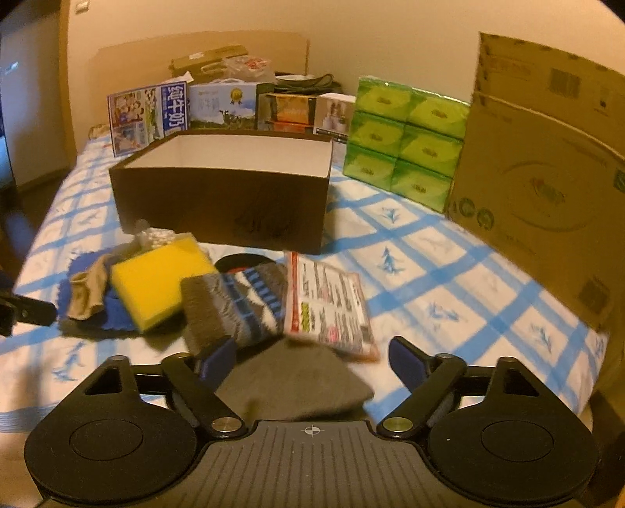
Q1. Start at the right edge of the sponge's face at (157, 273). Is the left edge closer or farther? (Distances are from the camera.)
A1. closer

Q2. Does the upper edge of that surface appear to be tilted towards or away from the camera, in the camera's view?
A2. away

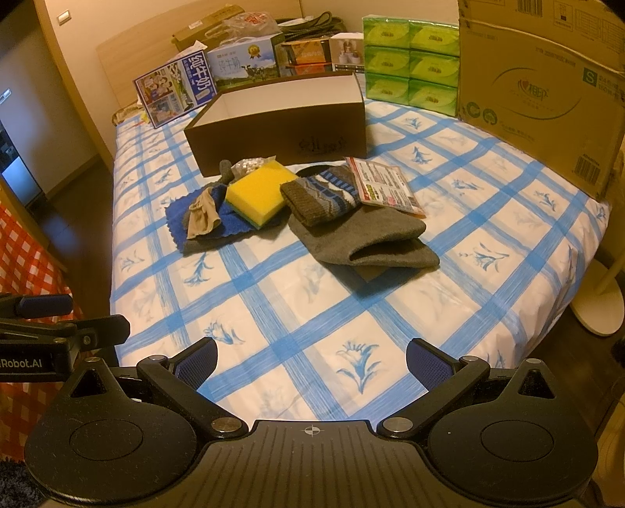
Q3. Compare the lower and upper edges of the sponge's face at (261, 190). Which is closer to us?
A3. lower

